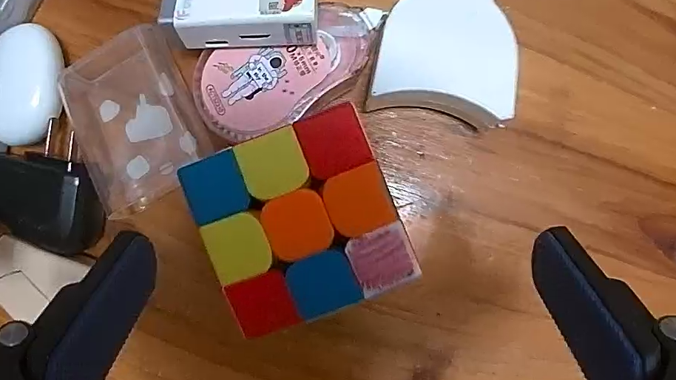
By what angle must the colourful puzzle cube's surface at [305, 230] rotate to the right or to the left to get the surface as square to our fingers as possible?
turn it 1 degree left
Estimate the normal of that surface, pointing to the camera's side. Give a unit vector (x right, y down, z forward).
x=0.01, y=0.00, z=-1.00
